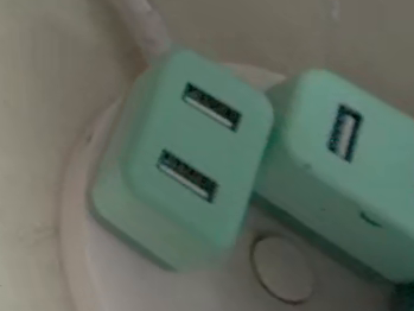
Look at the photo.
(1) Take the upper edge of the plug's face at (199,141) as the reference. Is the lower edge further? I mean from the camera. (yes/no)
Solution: No
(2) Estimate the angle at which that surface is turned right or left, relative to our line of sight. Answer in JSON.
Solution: {"direction": "right", "degrees": 18}
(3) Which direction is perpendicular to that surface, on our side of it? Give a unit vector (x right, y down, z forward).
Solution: x=0.30, y=-0.23, z=-0.93
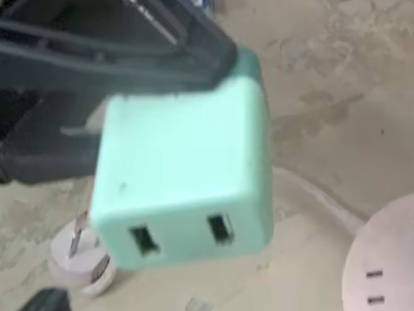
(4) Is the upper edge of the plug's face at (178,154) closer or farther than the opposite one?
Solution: Farther
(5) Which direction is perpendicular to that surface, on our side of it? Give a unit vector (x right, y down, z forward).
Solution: x=-0.22, y=-0.53, z=-0.82
